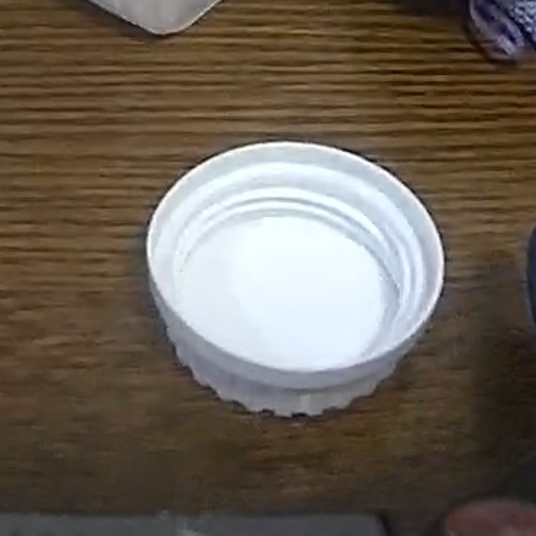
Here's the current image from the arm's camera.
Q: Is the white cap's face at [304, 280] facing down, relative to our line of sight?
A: No
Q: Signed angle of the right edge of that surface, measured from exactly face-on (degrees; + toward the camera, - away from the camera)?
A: -2
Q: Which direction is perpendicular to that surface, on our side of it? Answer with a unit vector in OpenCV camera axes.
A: [0.00, -0.32, -0.95]
